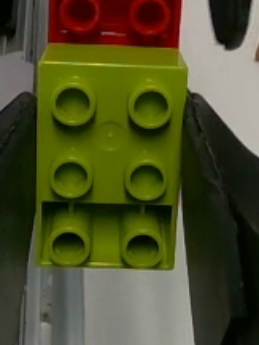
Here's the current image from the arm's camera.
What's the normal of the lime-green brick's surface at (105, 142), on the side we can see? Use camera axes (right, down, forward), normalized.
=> x=0.02, y=0.32, z=-0.95
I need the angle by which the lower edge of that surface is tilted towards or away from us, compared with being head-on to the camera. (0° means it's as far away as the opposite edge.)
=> 16° away from us.
